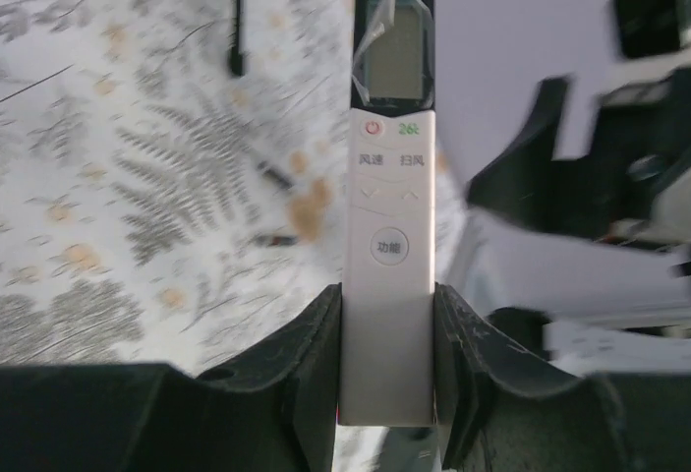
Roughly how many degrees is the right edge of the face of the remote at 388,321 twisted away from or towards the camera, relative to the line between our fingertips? 3 deg away.
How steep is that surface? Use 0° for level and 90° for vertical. 55 deg.
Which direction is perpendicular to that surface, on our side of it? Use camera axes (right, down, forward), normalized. [-0.06, -0.22, -0.97]
